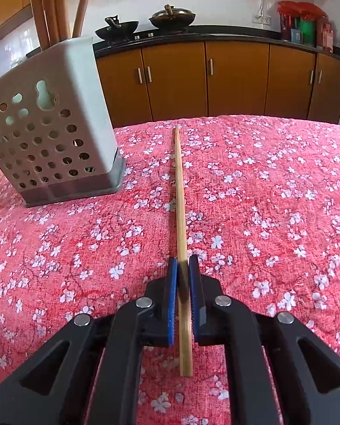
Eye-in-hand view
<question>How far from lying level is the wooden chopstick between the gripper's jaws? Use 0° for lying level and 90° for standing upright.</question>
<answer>1°</answer>
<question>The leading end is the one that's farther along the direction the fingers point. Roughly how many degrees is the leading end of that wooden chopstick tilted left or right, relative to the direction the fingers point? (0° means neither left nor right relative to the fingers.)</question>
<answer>3° left</answer>
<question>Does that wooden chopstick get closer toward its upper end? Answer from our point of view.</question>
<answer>no</answer>
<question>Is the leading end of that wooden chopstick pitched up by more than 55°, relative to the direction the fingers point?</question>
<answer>no</answer>
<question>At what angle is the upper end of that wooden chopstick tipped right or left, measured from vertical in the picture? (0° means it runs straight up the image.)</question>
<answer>2° left</answer>
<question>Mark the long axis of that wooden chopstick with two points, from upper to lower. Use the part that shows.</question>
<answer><177, 126> and <187, 376></answer>
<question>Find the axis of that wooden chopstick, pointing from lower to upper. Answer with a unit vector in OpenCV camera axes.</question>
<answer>[0.00, -0.77, 0.63]</answer>
